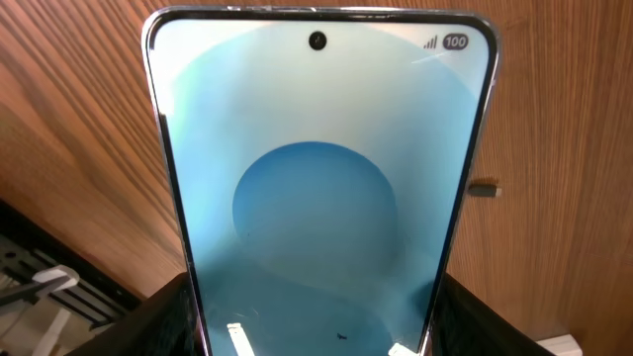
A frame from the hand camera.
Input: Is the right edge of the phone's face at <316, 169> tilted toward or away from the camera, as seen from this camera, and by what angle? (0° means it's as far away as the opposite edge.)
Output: toward the camera by 2°
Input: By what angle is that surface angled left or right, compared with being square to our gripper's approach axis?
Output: left by 1°
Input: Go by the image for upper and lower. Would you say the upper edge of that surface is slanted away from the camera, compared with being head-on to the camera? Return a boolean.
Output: false
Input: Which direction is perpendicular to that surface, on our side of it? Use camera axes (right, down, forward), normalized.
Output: (-0.03, 0.38, -0.92)
